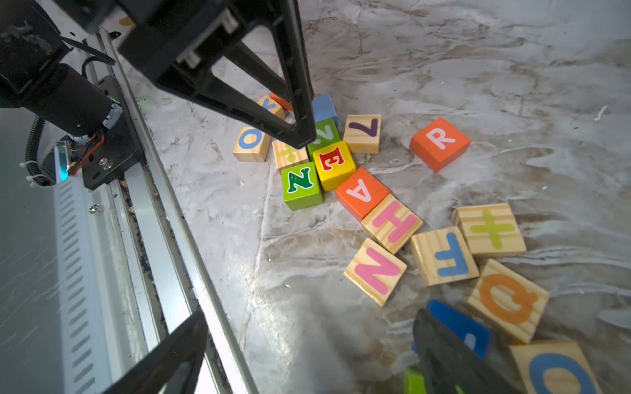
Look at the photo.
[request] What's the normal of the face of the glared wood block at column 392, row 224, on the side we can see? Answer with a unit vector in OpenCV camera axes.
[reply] [-0.20, -0.43, -0.88]
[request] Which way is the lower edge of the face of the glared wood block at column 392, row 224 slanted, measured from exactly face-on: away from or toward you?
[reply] toward
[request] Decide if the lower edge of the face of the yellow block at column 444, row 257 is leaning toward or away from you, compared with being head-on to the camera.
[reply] toward
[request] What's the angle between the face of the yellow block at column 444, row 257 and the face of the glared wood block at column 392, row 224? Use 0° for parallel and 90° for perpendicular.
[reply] 1°
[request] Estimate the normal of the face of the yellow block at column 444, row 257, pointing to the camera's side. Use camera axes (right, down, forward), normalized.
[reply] [-0.20, -0.42, -0.88]
